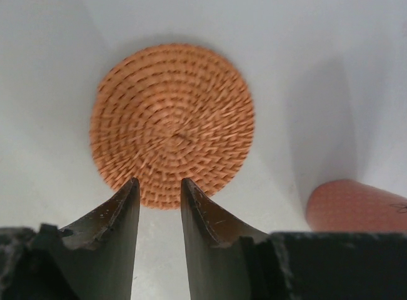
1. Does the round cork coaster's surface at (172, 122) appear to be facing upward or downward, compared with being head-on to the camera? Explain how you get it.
Normal (right, down, forward): [0.32, 0.37, -0.87]
Result: Downward.
